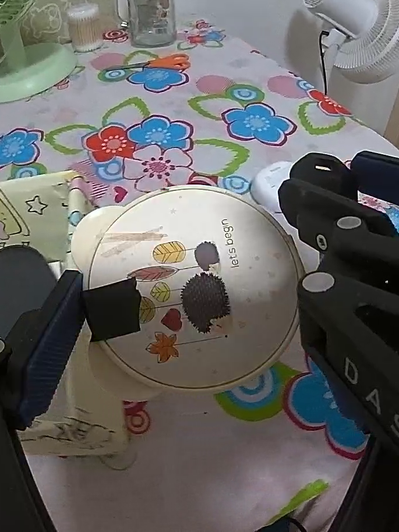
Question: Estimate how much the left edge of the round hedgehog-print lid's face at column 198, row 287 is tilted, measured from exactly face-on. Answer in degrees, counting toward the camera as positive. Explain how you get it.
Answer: Normal (right, down, forward): (0.06, -0.30, -0.95)
Result: 3

